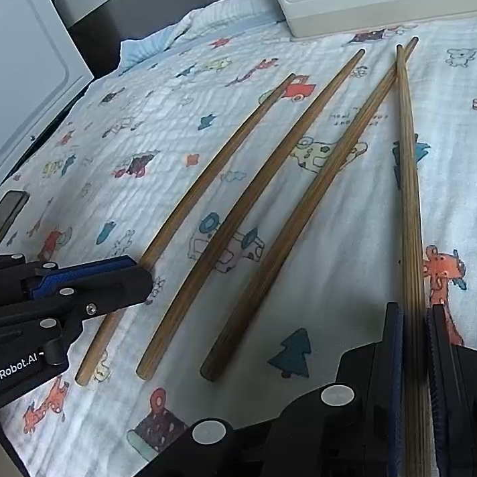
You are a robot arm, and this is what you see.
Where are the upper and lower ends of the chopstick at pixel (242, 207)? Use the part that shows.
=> (363, 49) and (140, 377)
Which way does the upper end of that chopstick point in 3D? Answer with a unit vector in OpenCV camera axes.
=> (0.52, -0.79, 0.33)
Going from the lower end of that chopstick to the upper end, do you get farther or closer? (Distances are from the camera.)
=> farther
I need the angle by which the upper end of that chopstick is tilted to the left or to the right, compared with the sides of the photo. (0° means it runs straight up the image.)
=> right by 34°
